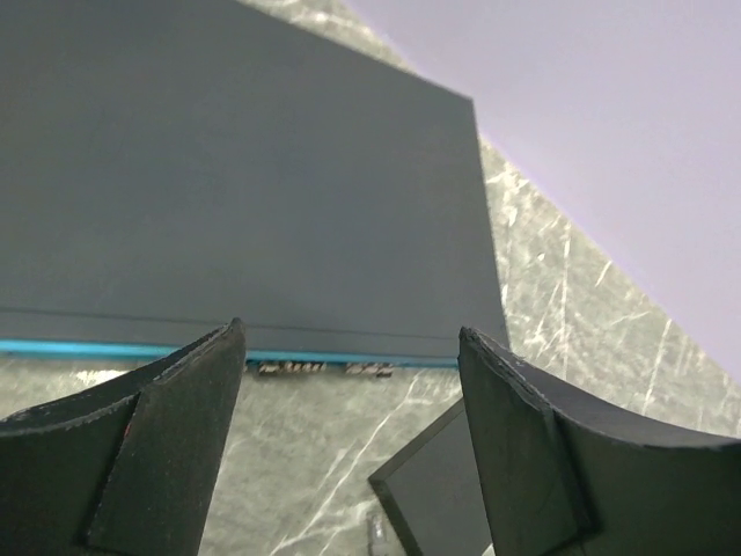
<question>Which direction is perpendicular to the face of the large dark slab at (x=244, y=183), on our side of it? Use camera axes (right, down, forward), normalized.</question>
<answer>(0.52, -0.27, -0.81)</answer>
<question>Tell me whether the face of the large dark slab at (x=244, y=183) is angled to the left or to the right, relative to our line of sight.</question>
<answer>to the right</answer>
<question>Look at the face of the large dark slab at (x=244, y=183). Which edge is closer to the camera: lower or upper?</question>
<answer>the lower edge</answer>
